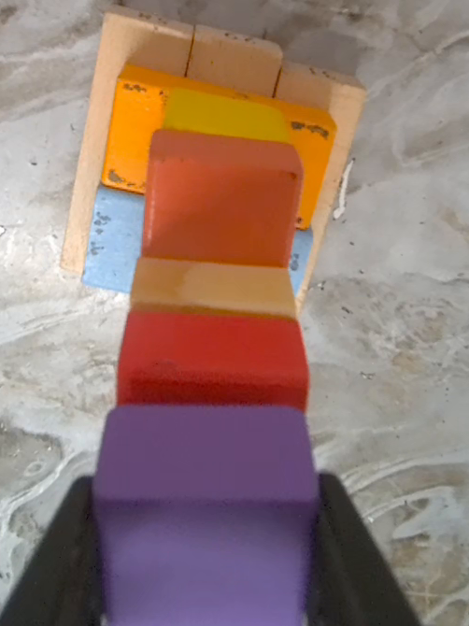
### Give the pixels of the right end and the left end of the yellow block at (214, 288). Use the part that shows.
(296, 293) and (132, 283)

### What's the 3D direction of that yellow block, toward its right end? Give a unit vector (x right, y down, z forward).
(0.99, 0.05, 0.10)

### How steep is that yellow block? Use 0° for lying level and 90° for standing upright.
1°

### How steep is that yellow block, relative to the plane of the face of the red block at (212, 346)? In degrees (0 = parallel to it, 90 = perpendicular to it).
1°

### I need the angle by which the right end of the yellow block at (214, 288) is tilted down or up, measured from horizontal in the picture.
down by 3°

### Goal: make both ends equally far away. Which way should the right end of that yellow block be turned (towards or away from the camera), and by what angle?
turn it towards the camera by 4°

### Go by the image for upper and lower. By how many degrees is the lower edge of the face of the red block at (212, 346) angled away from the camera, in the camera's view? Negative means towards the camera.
-46

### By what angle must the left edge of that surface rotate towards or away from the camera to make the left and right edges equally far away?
turn it away from the camera by 6°

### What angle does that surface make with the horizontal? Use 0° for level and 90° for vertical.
82°

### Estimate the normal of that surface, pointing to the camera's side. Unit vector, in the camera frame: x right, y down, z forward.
(0.09, -0.75, -0.65)

